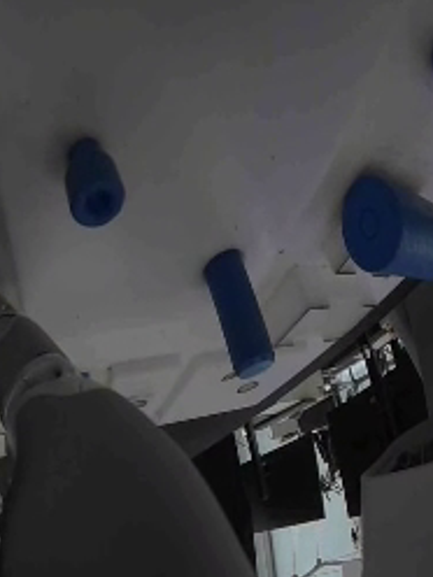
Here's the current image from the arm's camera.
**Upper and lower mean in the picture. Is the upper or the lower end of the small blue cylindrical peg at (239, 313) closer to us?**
Lower.

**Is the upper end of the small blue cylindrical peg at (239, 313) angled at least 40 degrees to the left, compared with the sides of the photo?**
No.

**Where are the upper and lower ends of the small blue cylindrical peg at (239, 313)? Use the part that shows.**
(219, 253) and (257, 375)

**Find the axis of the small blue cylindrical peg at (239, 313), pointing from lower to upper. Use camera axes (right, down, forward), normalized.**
(-0.34, -0.84, 0.42)

